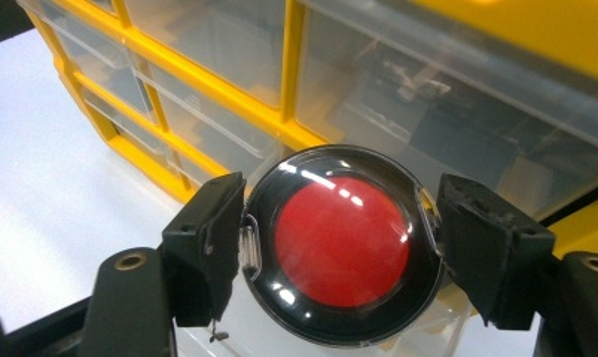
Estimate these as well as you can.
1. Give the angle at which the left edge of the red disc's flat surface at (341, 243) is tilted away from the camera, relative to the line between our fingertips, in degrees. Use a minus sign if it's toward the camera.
3
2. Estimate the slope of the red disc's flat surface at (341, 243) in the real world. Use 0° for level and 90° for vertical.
8 degrees
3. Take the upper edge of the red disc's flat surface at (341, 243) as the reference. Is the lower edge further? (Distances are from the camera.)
no
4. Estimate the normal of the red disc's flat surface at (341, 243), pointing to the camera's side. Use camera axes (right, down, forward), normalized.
[-0.06, -0.49, -0.87]
